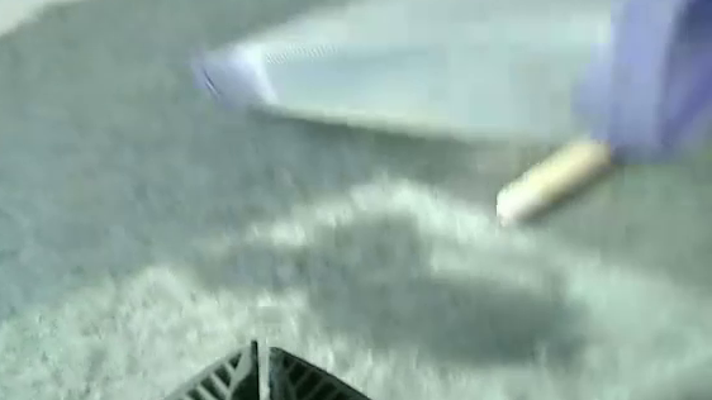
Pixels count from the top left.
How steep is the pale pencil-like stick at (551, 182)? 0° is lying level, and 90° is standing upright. 7 degrees
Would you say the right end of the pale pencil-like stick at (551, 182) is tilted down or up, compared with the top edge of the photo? Up
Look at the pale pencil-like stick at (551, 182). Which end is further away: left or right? The right end
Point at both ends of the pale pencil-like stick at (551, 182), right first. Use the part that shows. (609, 146) and (497, 216)
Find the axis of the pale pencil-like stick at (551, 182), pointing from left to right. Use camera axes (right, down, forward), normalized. x=0.81, y=-0.47, z=0.33
